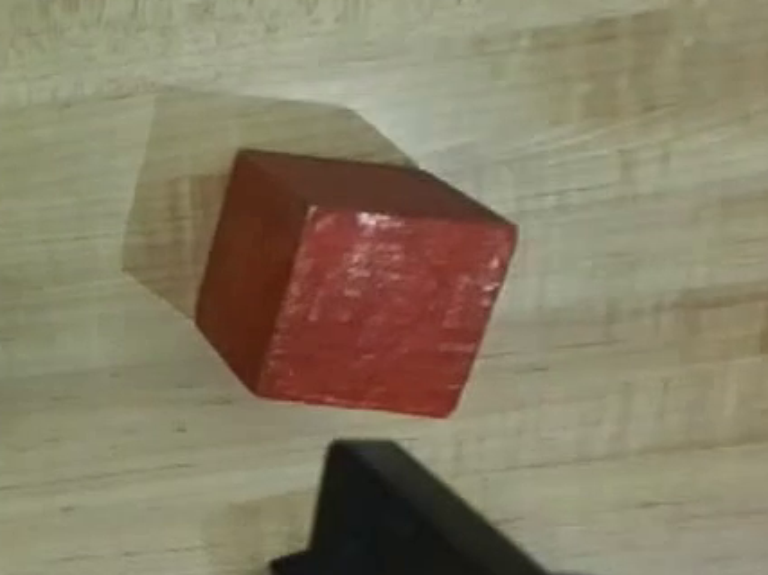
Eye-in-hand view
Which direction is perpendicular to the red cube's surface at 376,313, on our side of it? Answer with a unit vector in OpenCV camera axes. x=0.33, y=0.35, z=-0.88
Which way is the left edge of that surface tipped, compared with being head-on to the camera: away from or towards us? Towards us.
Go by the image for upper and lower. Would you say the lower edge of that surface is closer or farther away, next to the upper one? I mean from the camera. Farther away.
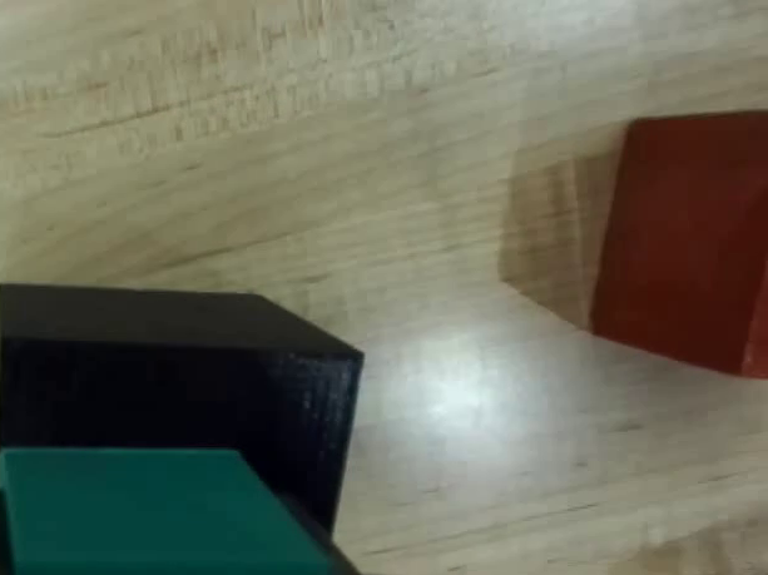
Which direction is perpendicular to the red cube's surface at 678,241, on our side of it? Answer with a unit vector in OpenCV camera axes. x=-0.93, y=-0.04, z=-0.36
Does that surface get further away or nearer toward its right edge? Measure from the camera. Nearer.
